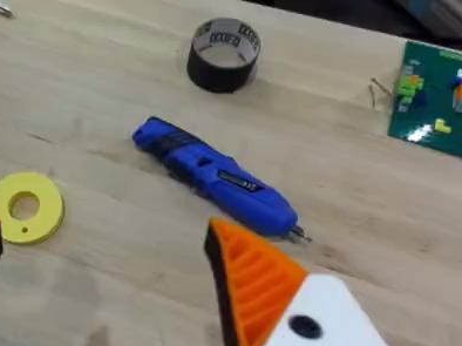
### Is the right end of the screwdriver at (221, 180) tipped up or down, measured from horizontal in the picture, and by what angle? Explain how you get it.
Ends: right (308, 242); left (141, 122)
Result: 36° down

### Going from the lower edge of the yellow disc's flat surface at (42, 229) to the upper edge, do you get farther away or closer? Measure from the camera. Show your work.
Normal (right, down, forward): (0.22, -0.46, -0.86)
Result: farther away

